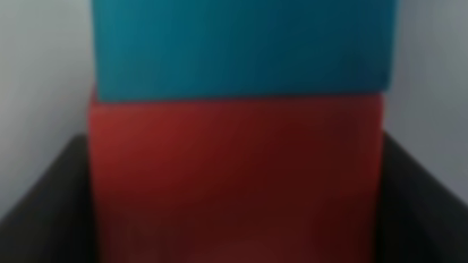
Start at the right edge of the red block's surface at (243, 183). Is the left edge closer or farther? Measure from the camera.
closer
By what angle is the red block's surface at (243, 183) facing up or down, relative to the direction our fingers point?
up by 6 degrees
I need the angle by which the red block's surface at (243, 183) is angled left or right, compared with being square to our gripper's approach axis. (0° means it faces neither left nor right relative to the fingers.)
right by 2 degrees
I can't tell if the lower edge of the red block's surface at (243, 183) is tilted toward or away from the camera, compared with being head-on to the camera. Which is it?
away from the camera
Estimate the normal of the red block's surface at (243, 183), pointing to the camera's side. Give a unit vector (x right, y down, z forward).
x=0.11, y=0.47, z=-0.87
